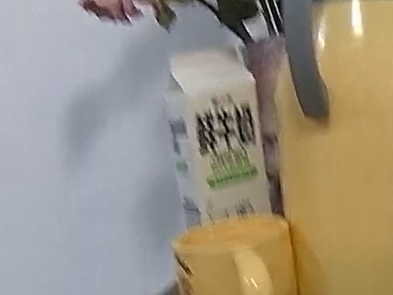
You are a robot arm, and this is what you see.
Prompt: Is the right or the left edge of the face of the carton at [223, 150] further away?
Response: the right edge

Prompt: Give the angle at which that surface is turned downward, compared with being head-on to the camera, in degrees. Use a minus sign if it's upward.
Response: 0

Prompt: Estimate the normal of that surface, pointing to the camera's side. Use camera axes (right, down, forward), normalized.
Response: [0.24, -0.01, -0.97]

